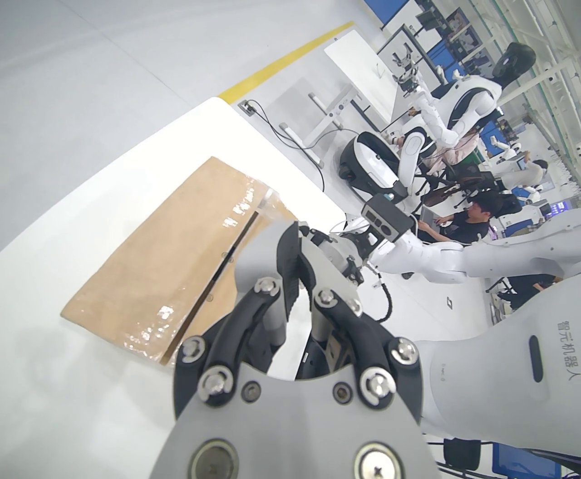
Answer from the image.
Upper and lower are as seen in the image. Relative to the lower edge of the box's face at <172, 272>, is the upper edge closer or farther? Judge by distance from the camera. farther
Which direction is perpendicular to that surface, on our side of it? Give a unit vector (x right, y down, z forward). [0.50, -0.34, -0.80]
